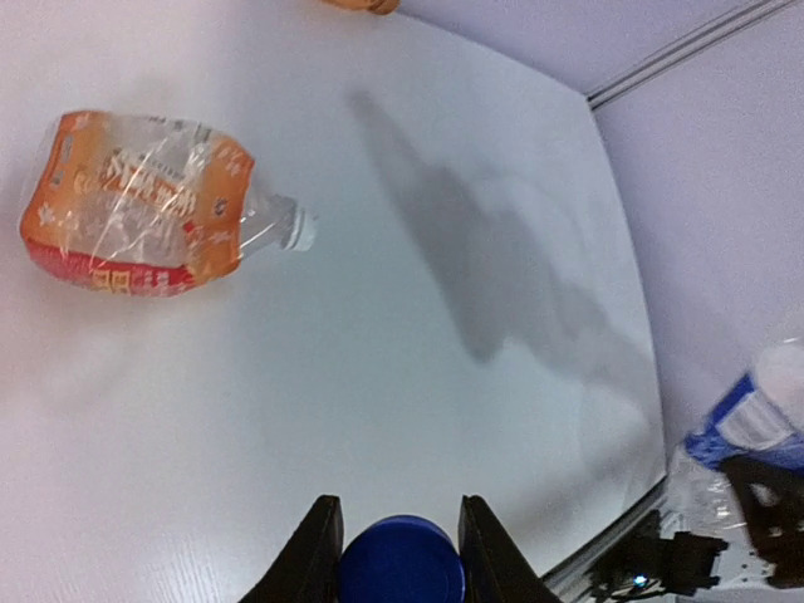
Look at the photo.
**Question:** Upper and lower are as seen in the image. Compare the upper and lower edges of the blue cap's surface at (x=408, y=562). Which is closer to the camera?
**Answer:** Lower.

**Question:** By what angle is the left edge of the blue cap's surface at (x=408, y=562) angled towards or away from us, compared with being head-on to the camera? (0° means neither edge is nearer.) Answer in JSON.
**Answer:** {"direction": "towards", "degrees": 2}

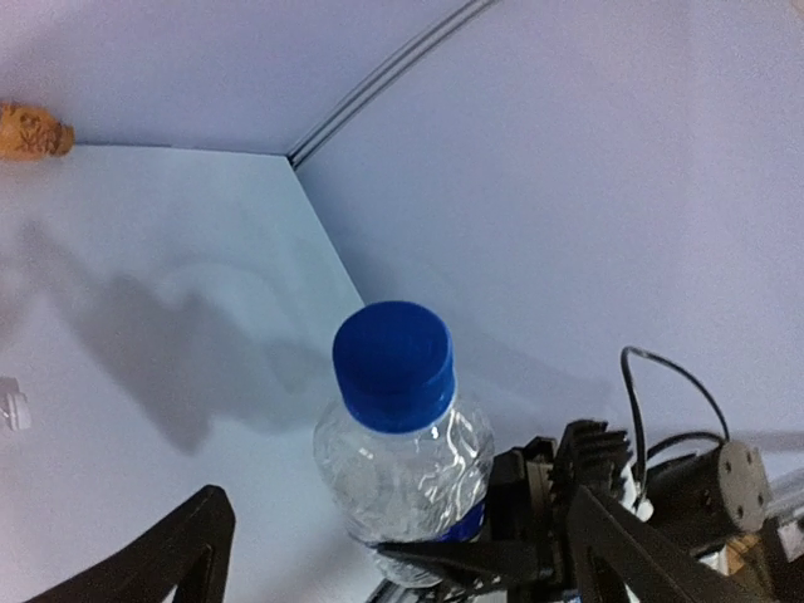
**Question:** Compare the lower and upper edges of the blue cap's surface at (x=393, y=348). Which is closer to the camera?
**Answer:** Lower.

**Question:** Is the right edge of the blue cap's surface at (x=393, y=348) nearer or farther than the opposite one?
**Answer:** Nearer.

